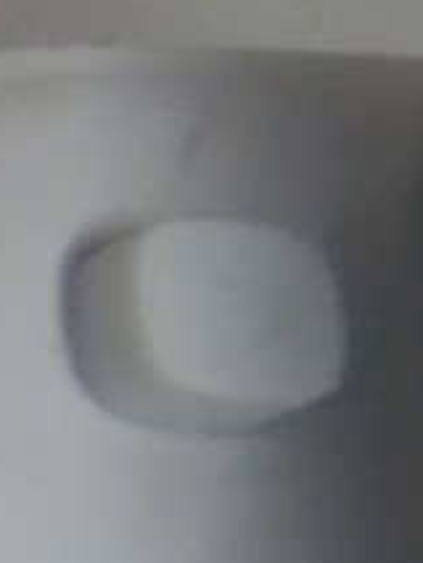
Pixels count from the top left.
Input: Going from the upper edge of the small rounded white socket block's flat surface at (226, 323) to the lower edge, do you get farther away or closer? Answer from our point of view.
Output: closer
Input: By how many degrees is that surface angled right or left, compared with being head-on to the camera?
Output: right by 40°
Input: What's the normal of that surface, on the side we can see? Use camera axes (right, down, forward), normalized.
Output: x=0.60, y=-0.37, z=-0.71
